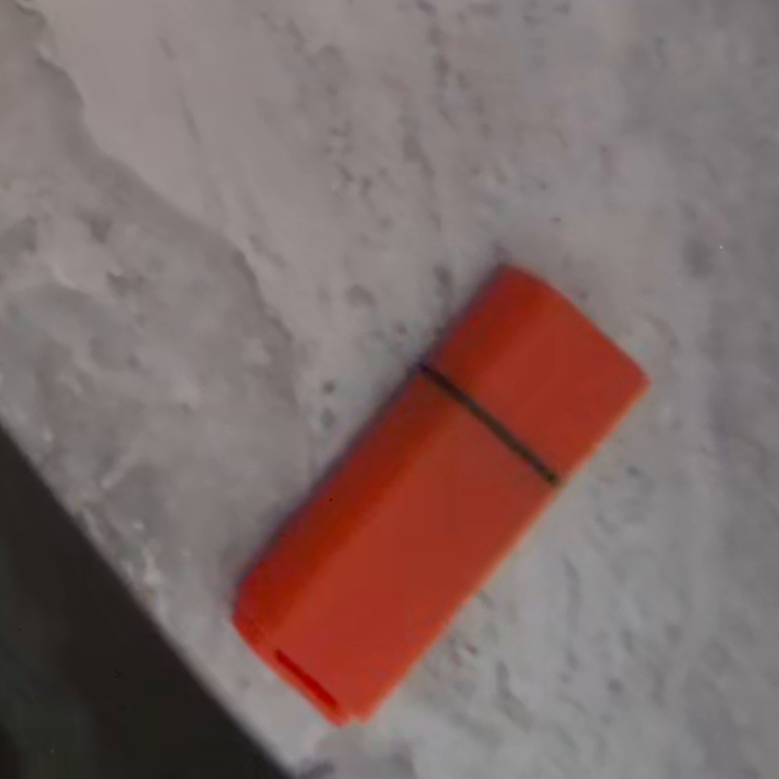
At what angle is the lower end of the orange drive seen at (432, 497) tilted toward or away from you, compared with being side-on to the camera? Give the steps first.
Ends: lower (284, 685); upper (581, 307)
Axis, upper to lower (right, down, forward): (-0.63, 0.78, -0.04)
Result: 0°
